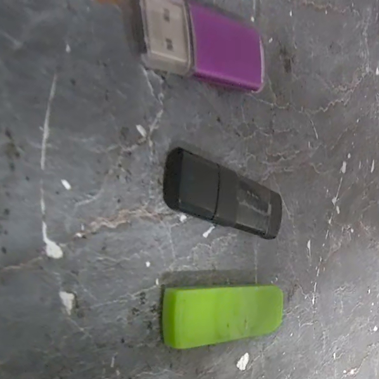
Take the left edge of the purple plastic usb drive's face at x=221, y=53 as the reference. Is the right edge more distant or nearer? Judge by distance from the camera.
More distant.

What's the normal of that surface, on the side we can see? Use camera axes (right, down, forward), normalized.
x=0.69, y=0.02, z=-0.73

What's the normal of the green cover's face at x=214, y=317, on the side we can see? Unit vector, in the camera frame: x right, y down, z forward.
x=0.69, y=-0.03, z=-0.73

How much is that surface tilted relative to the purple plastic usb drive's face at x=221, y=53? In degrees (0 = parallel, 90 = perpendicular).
3 degrees.

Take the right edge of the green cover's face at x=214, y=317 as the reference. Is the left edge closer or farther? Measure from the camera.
Closer.

